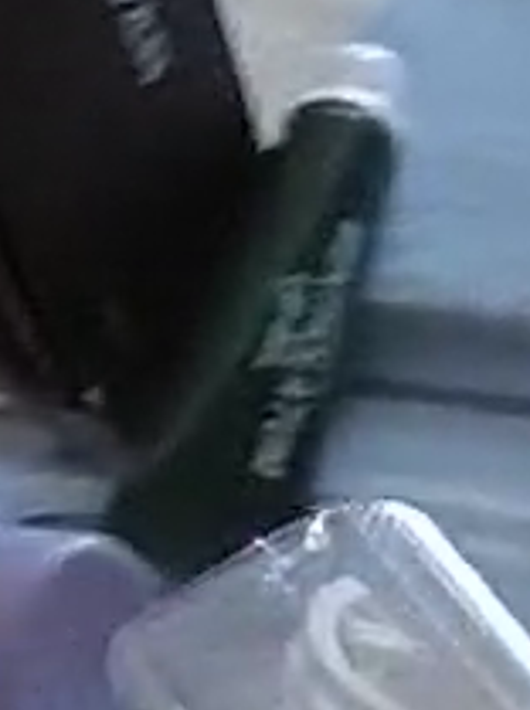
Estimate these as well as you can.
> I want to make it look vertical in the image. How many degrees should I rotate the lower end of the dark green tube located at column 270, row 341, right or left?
turn it 22 degrees right
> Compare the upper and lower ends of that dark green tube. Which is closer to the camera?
lower
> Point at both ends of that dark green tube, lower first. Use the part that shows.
column 175, row 581 and column 368, row 102
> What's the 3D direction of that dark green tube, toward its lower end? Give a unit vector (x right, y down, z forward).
(-0.30, 0.74, -0.60)
